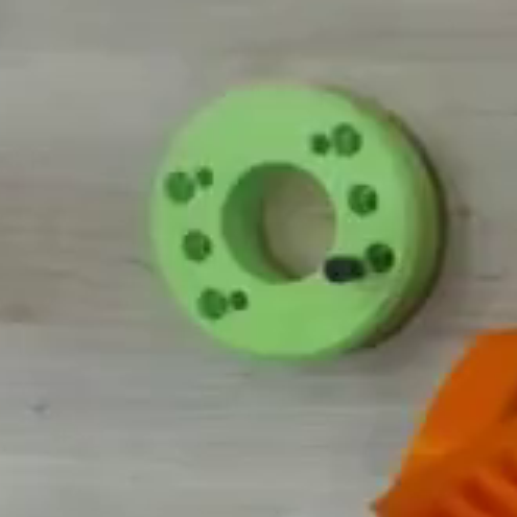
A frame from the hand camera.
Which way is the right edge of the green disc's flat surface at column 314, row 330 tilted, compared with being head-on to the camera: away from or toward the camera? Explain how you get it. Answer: Normal (right, down, forward): (-0.54, -0.01, -0.84)
Result: toward the camera
